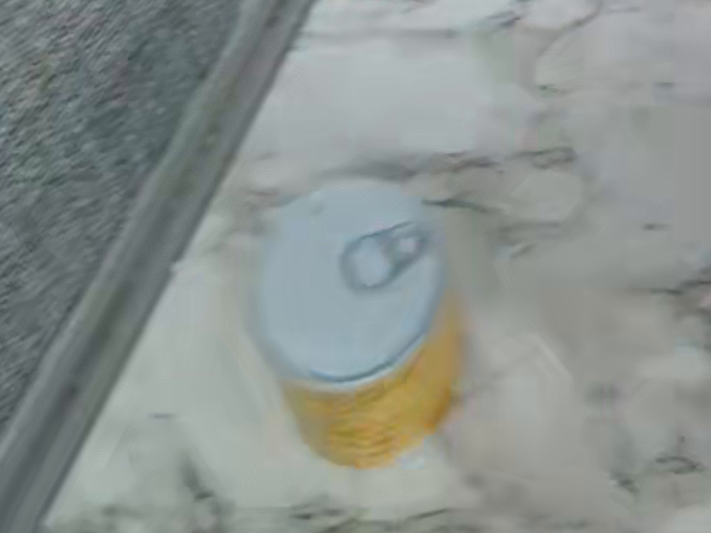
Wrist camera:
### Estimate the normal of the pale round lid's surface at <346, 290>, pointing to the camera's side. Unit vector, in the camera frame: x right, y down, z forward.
(-0.18, -0.49, -0.85)

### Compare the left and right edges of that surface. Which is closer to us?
right

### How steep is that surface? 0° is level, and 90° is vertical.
2°

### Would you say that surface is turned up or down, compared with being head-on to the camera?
up

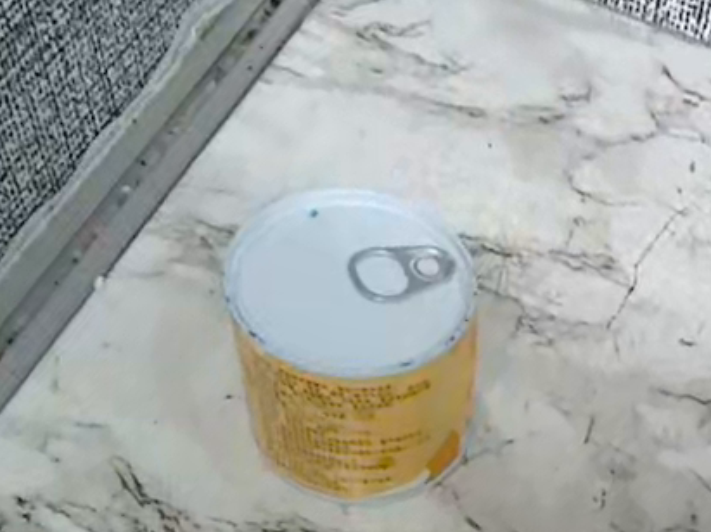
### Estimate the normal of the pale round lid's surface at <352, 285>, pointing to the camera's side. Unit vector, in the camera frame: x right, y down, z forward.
(-0.02, -0.70, -0.71)

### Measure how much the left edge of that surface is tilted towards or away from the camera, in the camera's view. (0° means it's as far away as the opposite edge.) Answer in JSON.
{"direction": "away", "degrees": 2}

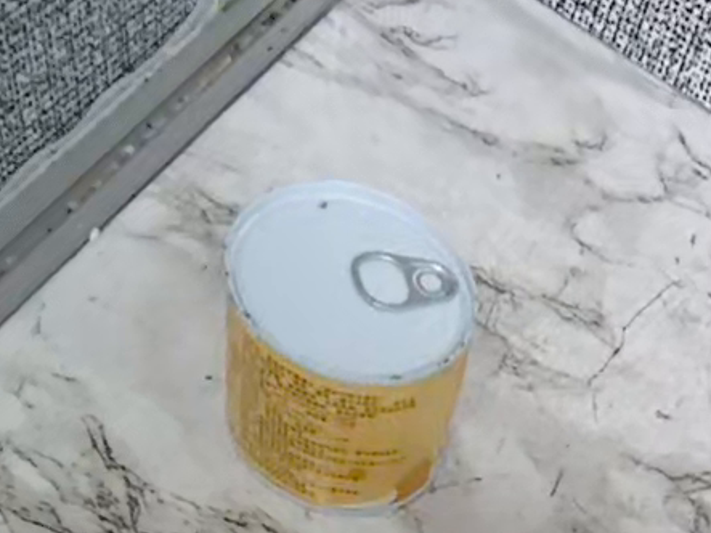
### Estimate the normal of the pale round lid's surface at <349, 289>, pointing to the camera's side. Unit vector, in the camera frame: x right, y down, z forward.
(0.12, -0.73, -0.67)

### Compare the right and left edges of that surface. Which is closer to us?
left

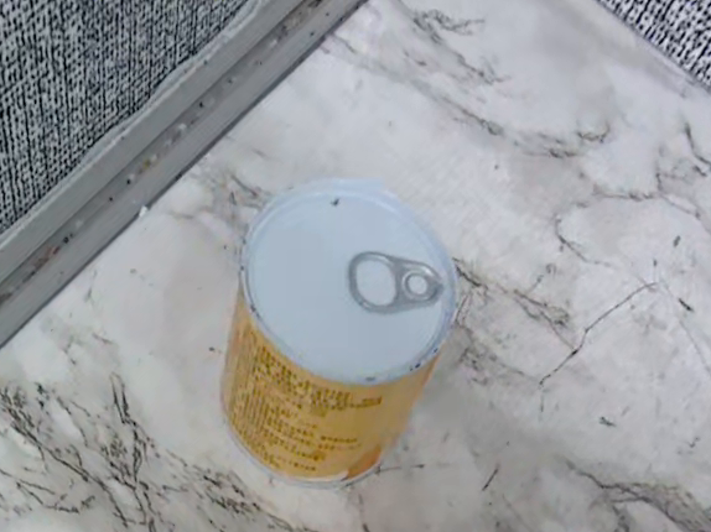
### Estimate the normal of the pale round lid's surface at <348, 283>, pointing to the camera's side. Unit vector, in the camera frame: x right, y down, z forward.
(0.24, -0.66, -0.71)

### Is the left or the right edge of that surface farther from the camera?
right

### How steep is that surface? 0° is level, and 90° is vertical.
1°

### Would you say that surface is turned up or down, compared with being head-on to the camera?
up

